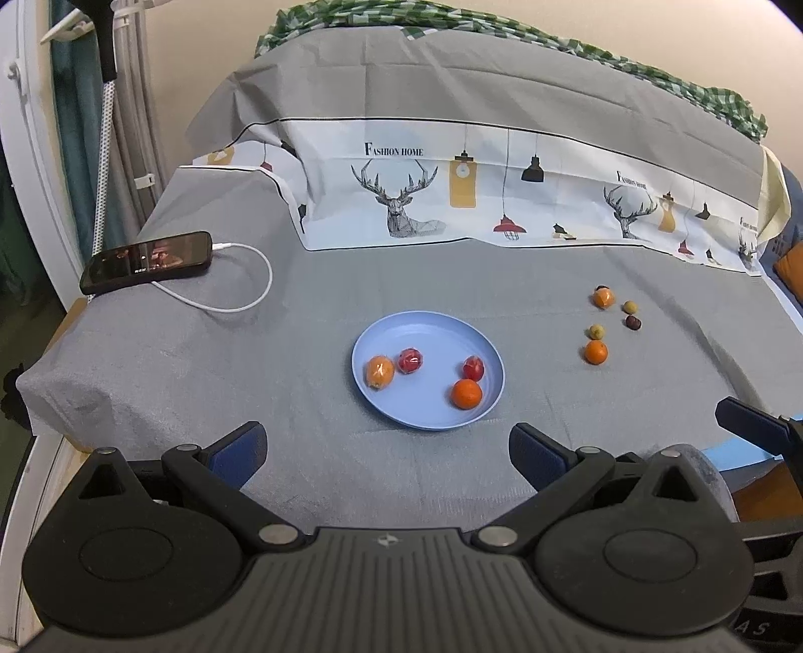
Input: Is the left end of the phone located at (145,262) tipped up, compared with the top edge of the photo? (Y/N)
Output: N
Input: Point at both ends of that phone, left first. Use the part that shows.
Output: (78,279) and (212,248)
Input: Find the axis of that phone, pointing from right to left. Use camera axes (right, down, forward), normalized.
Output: x=-0.89, y=0.19, z=-0.42
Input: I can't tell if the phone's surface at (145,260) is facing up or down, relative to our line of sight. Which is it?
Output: Up
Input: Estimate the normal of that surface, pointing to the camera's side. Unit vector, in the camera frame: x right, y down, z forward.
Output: x=0.17, y=-0.72, z=-0.68
